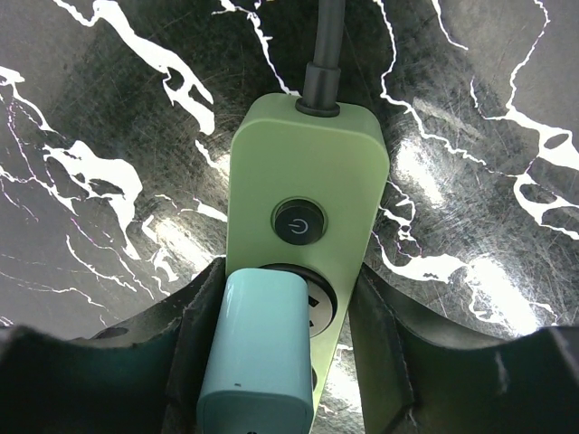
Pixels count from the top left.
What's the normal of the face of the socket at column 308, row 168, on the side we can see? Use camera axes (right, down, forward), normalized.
[-0.09, 0.51, -0.86]
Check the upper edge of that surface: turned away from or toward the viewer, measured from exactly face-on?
Toward.
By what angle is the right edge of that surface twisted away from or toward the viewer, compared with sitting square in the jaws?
Toward by 5 degrees.
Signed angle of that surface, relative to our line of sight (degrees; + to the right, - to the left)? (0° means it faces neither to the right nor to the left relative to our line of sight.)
-3
